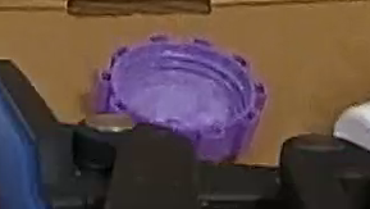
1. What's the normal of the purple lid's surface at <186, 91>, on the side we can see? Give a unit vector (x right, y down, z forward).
[0.16, -0.77, -0.62]
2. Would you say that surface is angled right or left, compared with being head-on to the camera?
right
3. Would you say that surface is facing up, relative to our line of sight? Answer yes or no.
yes
